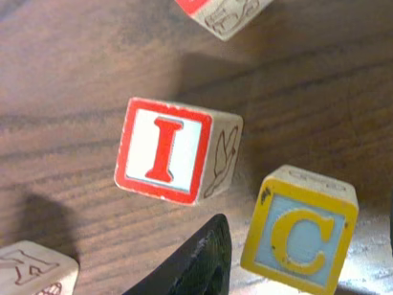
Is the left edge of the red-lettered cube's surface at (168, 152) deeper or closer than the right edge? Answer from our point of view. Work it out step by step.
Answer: Normal (right, down, forward): (-0.43, 0.04, -0.90)
Result: Deeper.
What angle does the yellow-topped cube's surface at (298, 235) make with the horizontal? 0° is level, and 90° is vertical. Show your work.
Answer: Normal (right, down, forward): (-0.43, 0.04, -0.90)
Up: (-0.43, 0.05, -0.90)
Result: 0 degrees.
